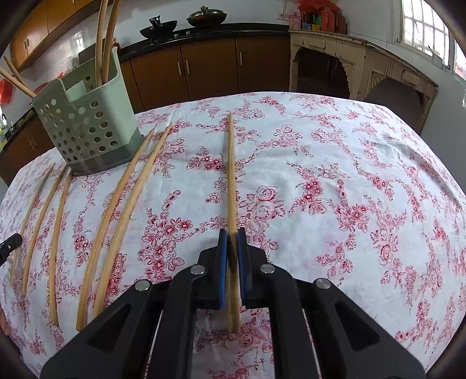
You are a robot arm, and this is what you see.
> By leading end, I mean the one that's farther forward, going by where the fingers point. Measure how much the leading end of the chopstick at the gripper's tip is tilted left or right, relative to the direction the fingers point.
1° left
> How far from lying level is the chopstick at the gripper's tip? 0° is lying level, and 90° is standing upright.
0°
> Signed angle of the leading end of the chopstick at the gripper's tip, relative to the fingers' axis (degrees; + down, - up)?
-35
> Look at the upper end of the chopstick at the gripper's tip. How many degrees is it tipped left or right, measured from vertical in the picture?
1° left
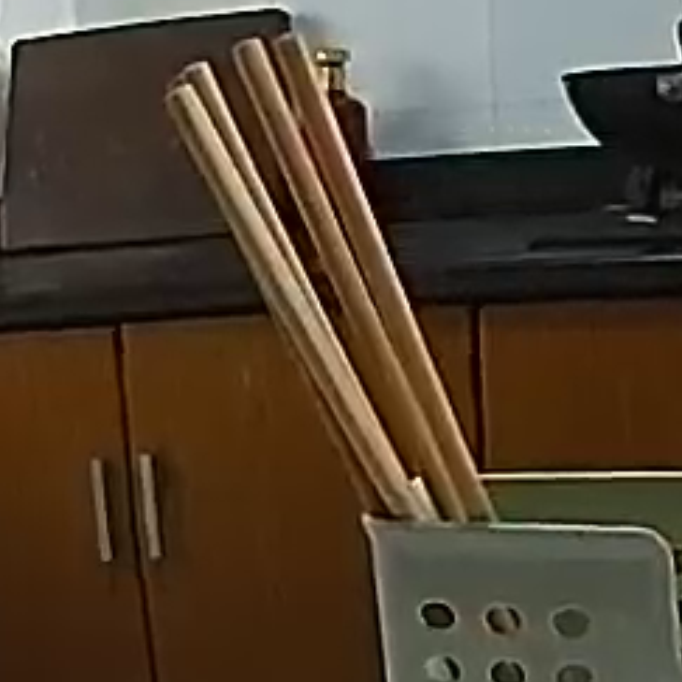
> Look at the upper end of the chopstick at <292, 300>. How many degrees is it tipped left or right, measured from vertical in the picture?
27° left
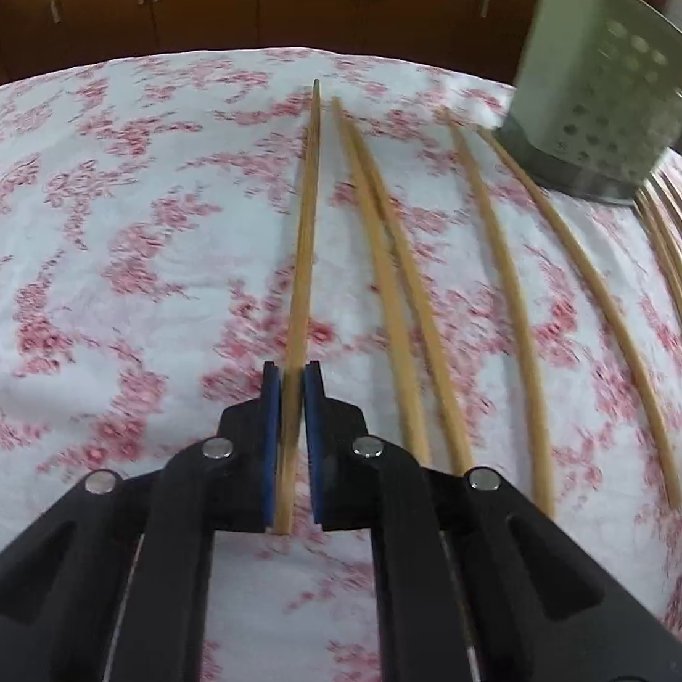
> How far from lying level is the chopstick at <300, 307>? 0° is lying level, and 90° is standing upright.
1°
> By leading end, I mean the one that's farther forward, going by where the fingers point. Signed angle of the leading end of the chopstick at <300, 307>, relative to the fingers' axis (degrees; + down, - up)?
-40
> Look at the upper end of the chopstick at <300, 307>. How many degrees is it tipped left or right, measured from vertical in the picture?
4° right
